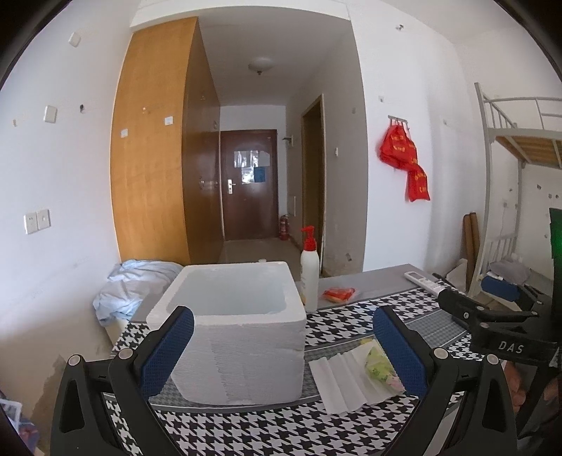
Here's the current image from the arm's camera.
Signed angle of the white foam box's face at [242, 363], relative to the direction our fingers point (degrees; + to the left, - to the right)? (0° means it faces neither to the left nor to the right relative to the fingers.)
-7
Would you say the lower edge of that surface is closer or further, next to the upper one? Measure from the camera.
further
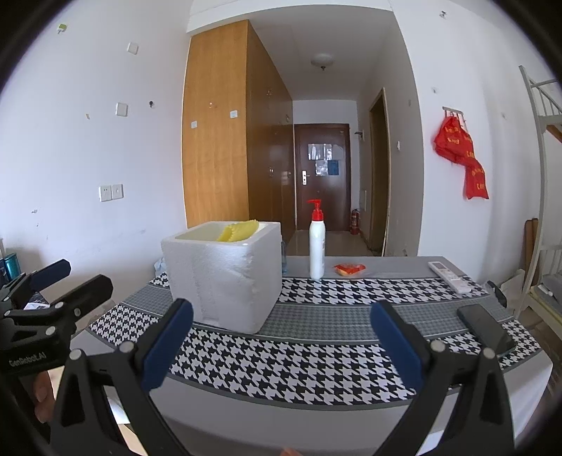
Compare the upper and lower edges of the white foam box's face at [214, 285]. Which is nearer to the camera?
upper
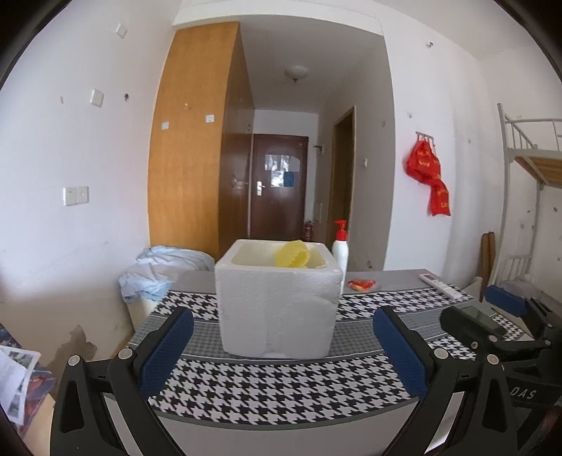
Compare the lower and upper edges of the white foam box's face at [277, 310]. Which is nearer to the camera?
upper
